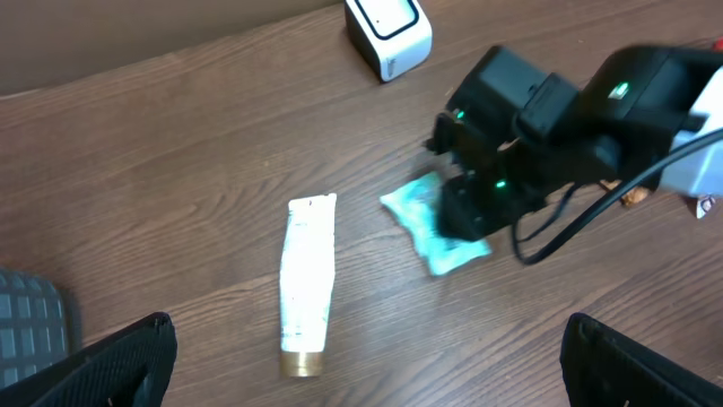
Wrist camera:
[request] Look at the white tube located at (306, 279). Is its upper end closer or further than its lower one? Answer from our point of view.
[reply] further
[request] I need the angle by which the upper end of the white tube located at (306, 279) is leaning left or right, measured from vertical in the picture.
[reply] 4° right
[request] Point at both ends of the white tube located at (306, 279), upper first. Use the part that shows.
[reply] (312, 192) and (300, 376)
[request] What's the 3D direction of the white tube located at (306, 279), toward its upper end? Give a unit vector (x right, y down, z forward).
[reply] x=0.01, y=-0.92, z=0.39
